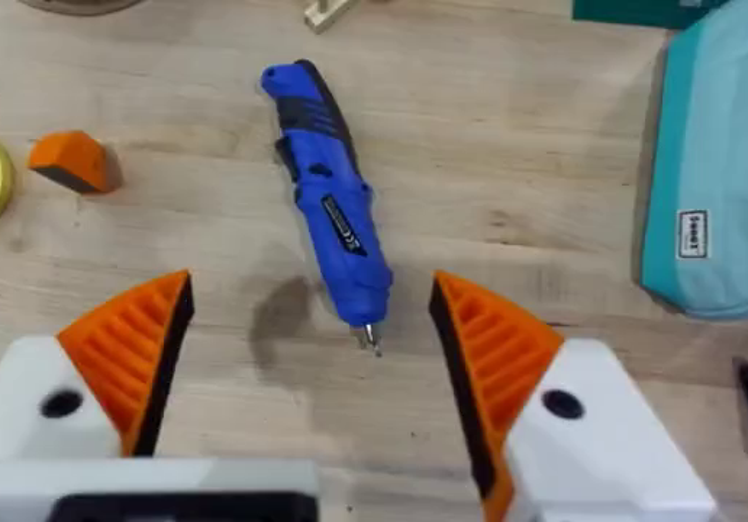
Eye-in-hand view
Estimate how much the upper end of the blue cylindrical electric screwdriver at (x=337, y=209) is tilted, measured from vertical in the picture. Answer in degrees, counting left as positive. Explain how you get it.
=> Ends: upper (x=295, y=58); lower (x=379, y=354)
Result: 16
